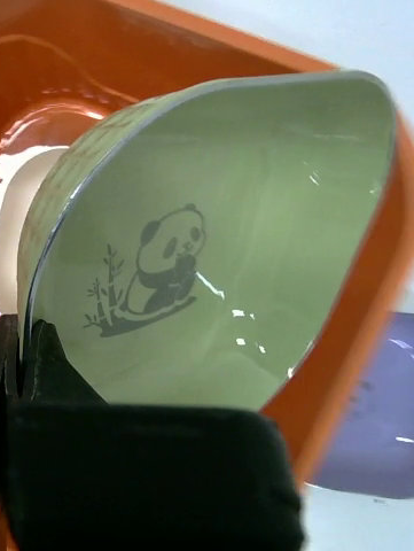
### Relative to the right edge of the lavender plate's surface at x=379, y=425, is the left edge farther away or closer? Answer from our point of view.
closer

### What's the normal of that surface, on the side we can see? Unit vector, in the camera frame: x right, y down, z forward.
(0.22, 0.04, -0.97)

